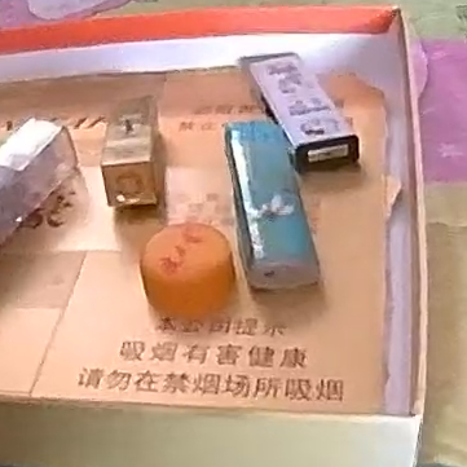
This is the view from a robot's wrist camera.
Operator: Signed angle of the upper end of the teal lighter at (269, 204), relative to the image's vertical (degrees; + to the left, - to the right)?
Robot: 10
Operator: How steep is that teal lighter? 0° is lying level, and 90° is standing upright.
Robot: 3°
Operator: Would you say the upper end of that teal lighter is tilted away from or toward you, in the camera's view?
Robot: away from me
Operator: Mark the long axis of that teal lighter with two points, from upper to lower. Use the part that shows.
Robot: (253, 120) and (284, 289)
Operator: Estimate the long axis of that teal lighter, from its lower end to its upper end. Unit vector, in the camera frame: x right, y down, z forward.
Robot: [-0.08, -0.65, 0.76]
